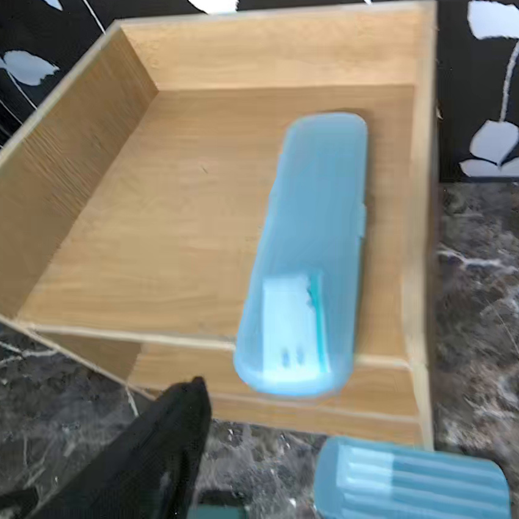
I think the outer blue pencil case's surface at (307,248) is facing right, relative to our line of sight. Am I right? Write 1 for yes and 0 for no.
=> 0
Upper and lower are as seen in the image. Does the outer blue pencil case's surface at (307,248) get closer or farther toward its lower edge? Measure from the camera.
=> Closer.
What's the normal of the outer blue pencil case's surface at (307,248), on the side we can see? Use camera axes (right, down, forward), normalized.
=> x=-0.31, y=-0.48, z=-0.82
